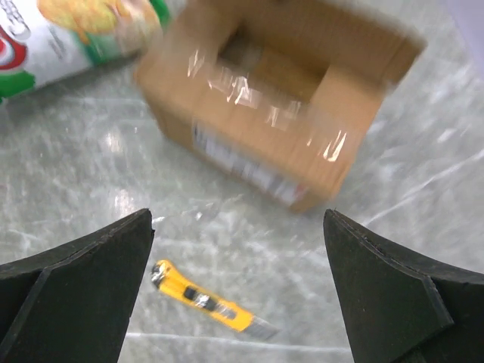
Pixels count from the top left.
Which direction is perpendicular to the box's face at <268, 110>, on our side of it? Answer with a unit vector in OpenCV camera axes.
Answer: x=0.07, y=-0.21, z=-0.97
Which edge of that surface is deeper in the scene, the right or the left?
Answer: right
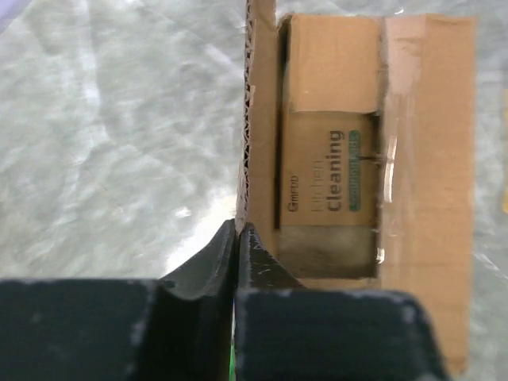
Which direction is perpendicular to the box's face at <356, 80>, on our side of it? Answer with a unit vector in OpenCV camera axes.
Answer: x=-0.17, y=0.06, z=-0.98
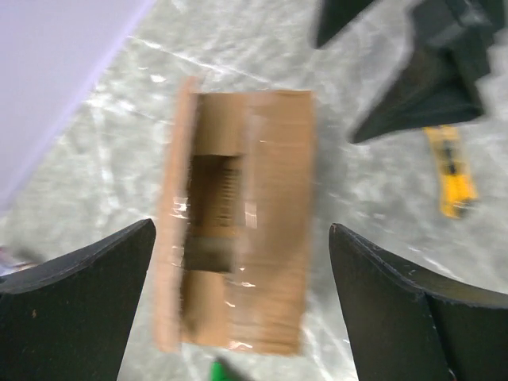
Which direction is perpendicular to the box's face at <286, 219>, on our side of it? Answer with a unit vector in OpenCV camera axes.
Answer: x=-0.28, y=-0.19, z=-0.94
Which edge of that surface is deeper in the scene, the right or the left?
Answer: left
